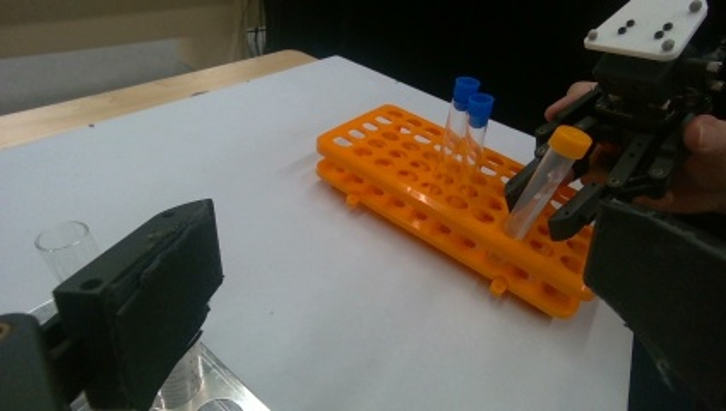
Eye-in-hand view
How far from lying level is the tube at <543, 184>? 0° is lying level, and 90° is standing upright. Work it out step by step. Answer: Ends: lower <511, 236>; upper <578, 128>
Axis, upper to lower (right, down, forward): [-0.18, 0.75, 0.64]
Up: [0.16, -0.76, -0.63]
Result: 89°.
